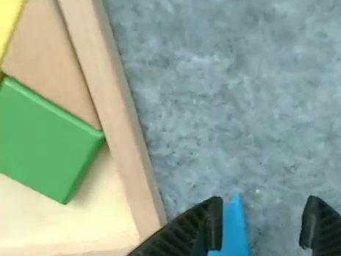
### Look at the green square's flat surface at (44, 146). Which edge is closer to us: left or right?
The right edge

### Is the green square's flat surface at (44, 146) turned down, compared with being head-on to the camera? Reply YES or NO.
YES

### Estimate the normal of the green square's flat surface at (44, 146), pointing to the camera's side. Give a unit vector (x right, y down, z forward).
[-0.22, 0.36, -0.91]

